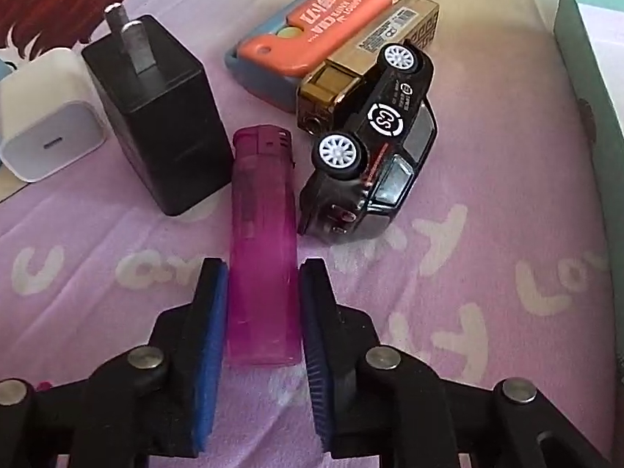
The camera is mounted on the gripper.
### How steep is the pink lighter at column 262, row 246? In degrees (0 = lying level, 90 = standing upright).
1°

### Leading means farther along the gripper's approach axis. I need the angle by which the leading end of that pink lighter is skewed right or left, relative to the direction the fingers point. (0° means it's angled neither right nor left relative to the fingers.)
Right by 1°

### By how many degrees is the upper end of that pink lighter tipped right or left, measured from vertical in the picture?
Right by 1°

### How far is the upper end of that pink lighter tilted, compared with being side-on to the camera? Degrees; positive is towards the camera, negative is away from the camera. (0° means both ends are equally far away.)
-30

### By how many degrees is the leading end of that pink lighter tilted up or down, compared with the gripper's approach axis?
Up by 36°

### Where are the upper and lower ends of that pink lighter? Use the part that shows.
column 263, row 125 and column 261, row 366

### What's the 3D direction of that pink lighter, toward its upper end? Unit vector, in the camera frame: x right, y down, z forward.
x=-0.05, y=-0.87, z=0.48

